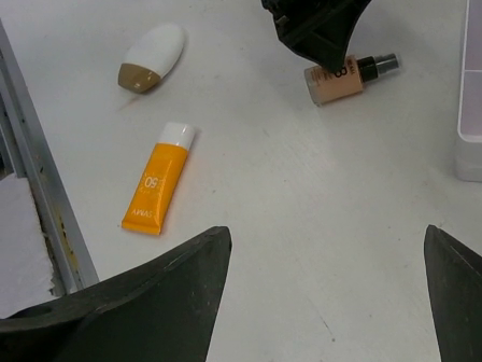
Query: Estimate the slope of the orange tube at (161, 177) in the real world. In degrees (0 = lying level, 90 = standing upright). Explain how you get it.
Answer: Ends: upper (184, 123); lower (137, 232)
Axis, lower to upper (right, down, forward): [0.32, -0.90, 0.29]
Up: [-0.38, -0.43, -0.82]
Result: 2 deg
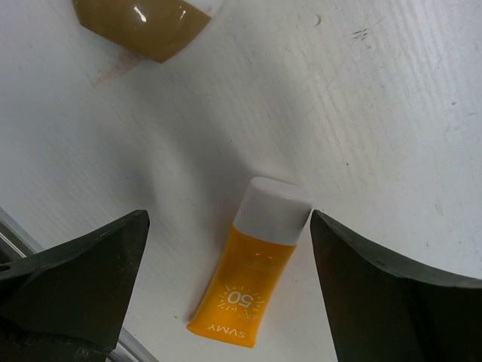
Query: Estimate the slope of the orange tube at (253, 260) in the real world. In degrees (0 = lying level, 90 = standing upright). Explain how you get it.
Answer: Ends: upper (288, 183); lower (214, 345)
Axis, lower to upper (right, down, forward): [0.33, -0.86, -0.38]
Up: [0.00, 0.39, -0.92]
Result: 1 deg
